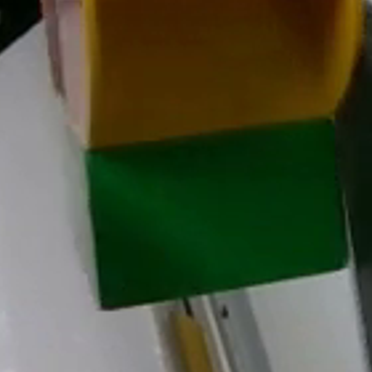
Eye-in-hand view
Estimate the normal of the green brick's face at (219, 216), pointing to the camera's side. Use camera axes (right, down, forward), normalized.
(0.21, 0.41, -0.89)

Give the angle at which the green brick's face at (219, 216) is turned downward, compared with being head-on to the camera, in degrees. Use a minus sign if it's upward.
26

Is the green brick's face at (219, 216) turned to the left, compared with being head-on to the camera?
No.

